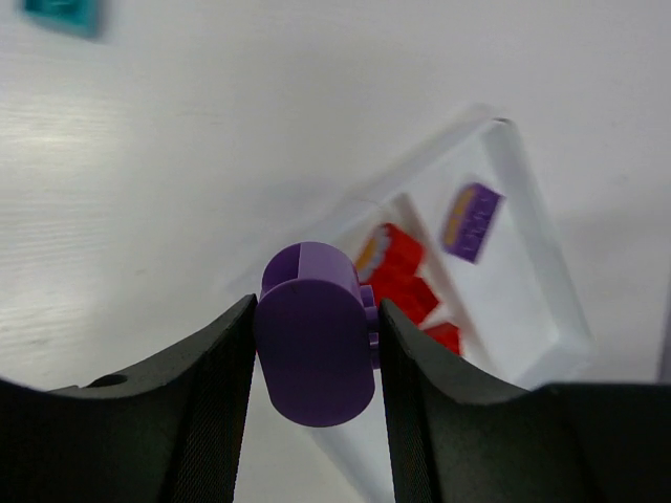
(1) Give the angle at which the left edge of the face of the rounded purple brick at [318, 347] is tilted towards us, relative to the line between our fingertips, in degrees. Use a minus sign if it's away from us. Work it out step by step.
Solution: Normal (right, down, forward): (0.01, 0.30, -0.95)
Line between the fingertips: (1.00, 0.01, 0.00)
Result: 1
